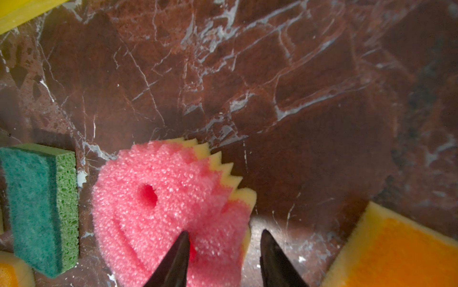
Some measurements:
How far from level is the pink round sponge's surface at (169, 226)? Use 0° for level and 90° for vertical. 7°.
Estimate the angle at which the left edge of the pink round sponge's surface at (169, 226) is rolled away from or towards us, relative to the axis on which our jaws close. Away by 19°.
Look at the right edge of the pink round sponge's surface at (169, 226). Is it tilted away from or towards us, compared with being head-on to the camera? Towards.
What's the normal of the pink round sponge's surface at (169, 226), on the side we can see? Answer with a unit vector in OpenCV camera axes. [-0.28, -0.01, -0.96]
